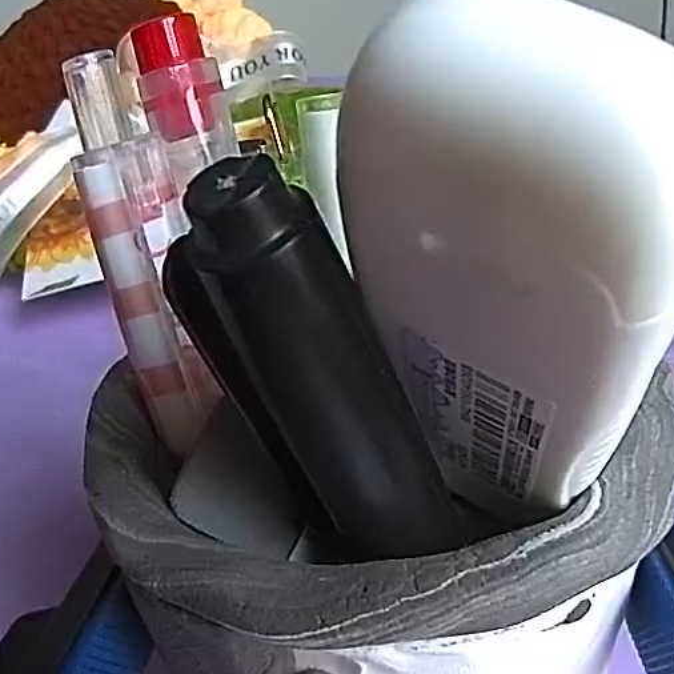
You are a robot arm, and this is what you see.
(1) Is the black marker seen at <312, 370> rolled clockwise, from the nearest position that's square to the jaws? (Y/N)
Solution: N
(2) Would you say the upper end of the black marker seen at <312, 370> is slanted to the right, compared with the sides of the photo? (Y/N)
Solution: N
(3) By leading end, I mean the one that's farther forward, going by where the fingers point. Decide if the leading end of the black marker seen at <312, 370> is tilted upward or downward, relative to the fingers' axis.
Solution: down
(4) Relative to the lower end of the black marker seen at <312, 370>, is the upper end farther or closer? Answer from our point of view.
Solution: closer
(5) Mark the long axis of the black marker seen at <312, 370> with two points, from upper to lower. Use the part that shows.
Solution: <206, 167> and <423, 570>
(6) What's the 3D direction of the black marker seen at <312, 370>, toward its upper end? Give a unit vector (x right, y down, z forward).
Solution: (-0.38, -0.76, -0.53)
